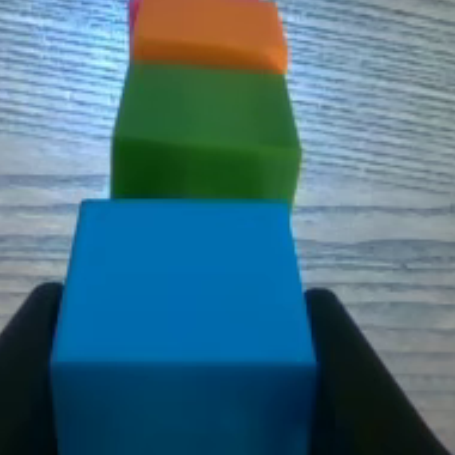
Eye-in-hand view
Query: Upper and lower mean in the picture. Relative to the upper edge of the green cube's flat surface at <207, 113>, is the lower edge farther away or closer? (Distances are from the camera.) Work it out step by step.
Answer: Normal (right, down, forward): x=0.10, y=-0.76, z=-0.64
Result: closer
